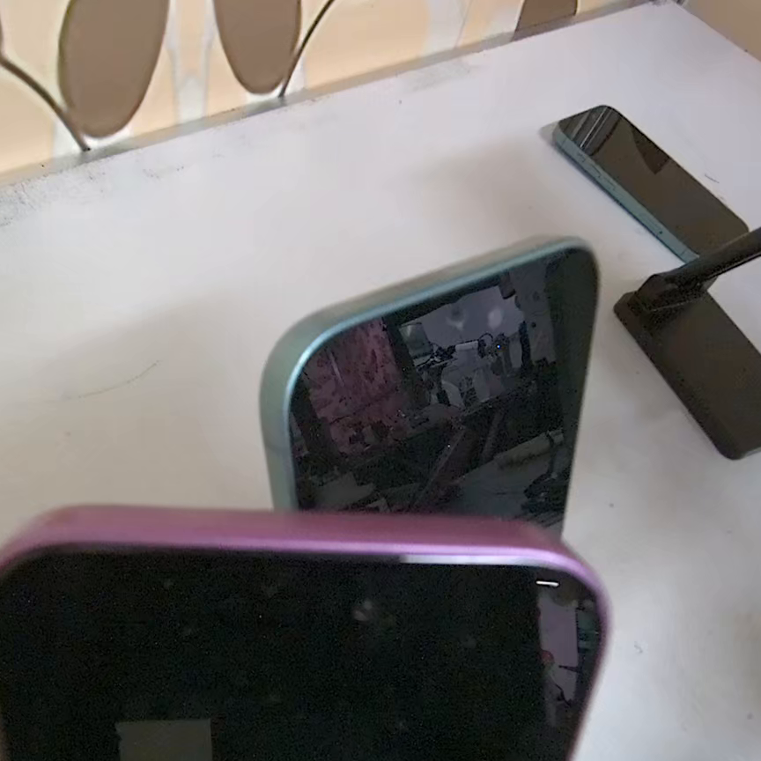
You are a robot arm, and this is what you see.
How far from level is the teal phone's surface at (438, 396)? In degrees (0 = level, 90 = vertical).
56 deg
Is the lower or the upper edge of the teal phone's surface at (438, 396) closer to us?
The upper edge
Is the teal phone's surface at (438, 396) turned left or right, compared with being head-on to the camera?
Right
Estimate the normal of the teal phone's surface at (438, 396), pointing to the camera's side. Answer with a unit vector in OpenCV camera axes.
(0.61, 0.24, -0.75)
